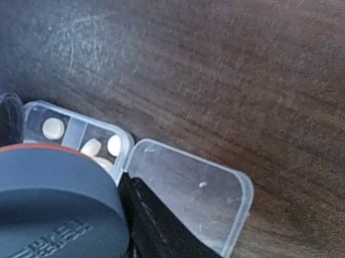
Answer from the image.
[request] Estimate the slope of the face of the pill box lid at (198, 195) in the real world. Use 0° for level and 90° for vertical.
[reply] 0°
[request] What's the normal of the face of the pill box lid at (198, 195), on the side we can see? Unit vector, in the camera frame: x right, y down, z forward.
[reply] x=-0.21, y=-0.03, z=-0.98
